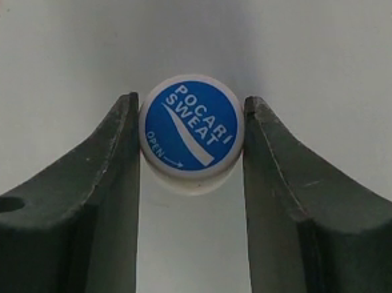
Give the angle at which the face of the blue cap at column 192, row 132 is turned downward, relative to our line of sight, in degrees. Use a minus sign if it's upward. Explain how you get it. Normal (right, down, forward): [-0.05, -0.12, -0.99]
Result: -8
